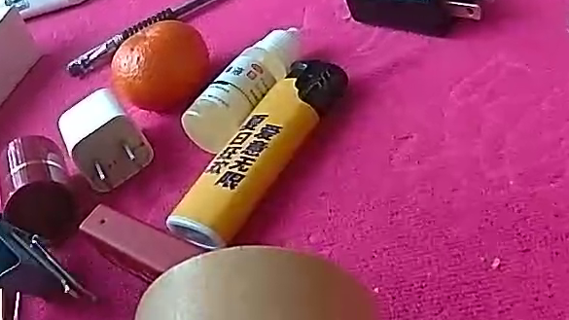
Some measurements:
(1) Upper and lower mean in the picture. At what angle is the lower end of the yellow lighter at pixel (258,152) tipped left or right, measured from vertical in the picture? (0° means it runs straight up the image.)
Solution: 38° left
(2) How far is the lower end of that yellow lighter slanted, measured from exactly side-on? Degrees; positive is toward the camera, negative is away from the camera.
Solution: 30
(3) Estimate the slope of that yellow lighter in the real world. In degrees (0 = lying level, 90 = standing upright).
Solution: 0°
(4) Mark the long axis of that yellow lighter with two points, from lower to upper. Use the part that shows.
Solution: (188,244) and (330,60)
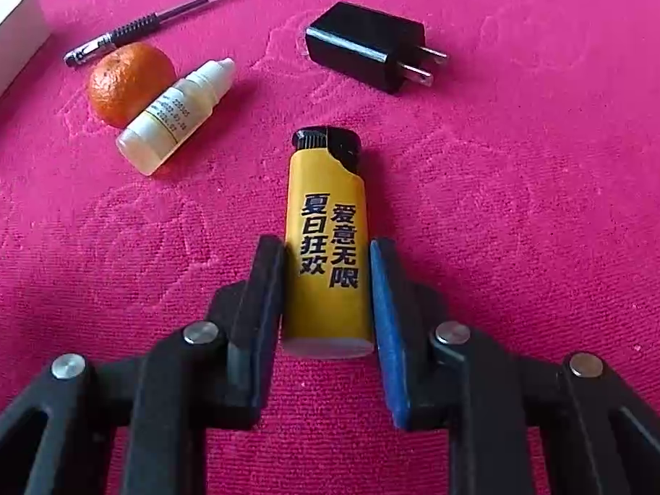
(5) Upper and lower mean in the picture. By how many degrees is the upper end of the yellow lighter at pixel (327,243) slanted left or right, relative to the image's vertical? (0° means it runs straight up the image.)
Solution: 2° left
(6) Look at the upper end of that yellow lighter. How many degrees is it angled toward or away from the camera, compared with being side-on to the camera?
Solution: 37° away from the camera
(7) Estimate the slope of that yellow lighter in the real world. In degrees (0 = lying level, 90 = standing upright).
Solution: 7°
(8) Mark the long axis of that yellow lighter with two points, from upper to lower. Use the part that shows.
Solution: (322,126) and (331,359)
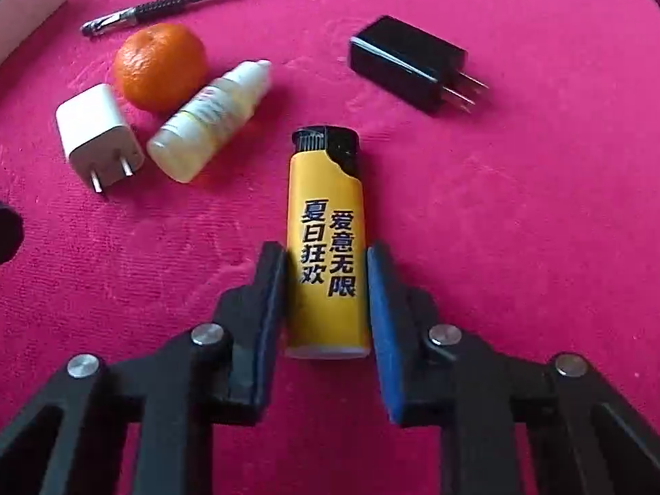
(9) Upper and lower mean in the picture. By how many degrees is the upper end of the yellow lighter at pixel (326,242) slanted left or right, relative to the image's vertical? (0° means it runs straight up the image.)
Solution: 2° left
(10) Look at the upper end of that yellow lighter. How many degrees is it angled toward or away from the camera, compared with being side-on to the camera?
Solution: 30° away from the camera
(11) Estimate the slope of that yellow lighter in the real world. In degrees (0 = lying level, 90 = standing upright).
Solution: 2°
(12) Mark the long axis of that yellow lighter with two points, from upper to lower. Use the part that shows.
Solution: (321,126) and (330,358)
